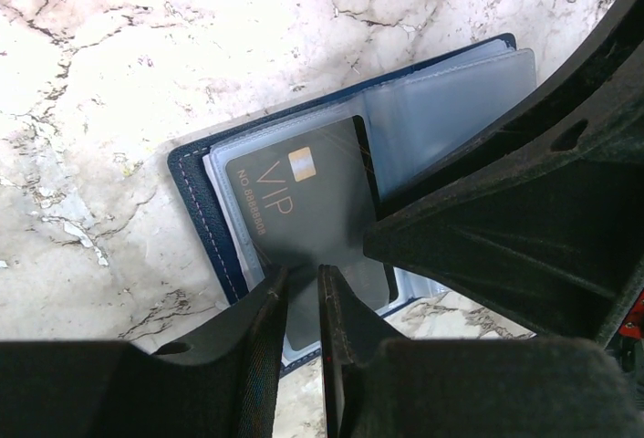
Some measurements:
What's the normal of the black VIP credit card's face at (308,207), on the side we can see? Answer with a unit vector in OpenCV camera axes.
[0.35, 0.20, -0.92]
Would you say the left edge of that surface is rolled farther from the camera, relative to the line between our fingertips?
No
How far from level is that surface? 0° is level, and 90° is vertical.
4°
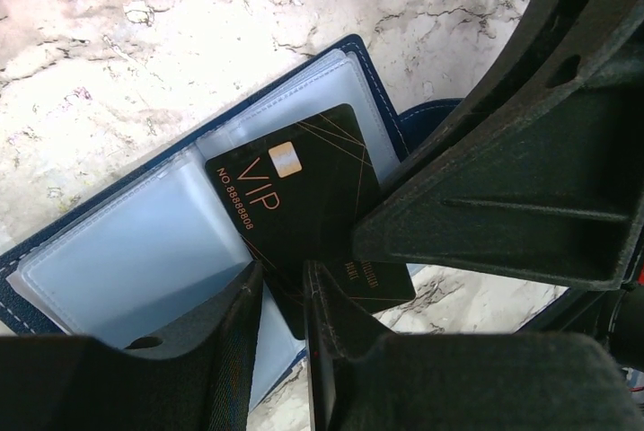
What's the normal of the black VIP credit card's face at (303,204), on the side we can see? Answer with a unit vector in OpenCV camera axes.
[0.05, 0.29, -0.96]
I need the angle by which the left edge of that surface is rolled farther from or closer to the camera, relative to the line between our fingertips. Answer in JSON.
{"direction": "farther", "degrees": 1}
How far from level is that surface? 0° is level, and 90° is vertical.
30°
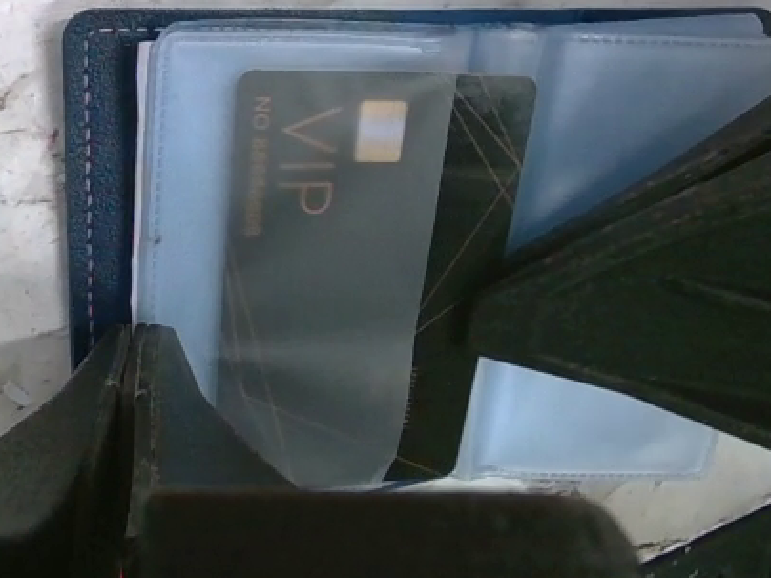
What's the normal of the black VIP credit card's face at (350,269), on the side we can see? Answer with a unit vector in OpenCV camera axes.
[0.41, 0.34, -0.85]
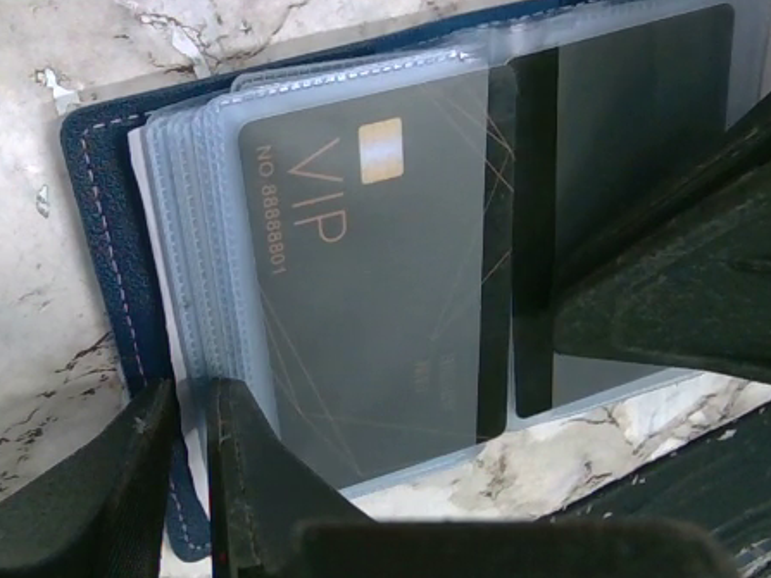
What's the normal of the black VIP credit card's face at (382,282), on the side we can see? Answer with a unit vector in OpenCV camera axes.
[0.50, 0.35, -0.79]
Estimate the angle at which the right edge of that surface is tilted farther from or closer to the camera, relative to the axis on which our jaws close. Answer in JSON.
{"direction": "farther", "degrees": 19}
